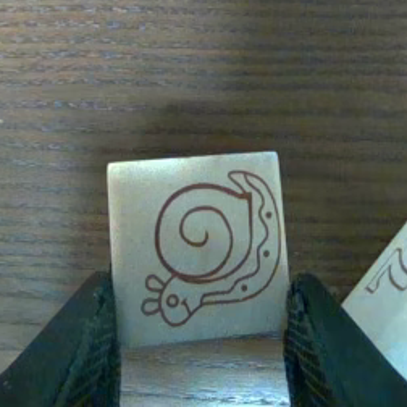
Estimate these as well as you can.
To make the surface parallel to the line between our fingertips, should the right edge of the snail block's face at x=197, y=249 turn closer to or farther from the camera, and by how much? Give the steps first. Normal (right, down, forward): [0.09, 0.00, -1.00]
Line between the fingertips: [1.00, 0.01, 0.01]
Result: Turn it 5° closer to the camera.
